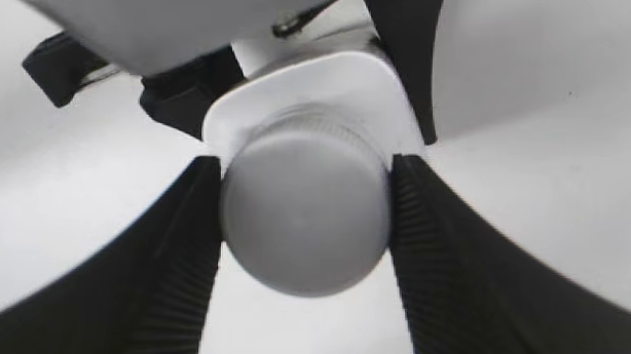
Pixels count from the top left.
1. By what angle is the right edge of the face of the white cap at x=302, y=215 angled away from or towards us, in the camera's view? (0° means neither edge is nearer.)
8 degrees towards us
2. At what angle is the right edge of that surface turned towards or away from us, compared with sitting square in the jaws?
8 degrees towards us
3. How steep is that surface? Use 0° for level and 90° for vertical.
2 degrees
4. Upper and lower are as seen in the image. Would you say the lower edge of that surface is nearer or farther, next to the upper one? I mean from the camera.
Farther
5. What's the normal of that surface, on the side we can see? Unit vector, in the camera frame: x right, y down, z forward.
(-0.10, 0.33, -0.94)
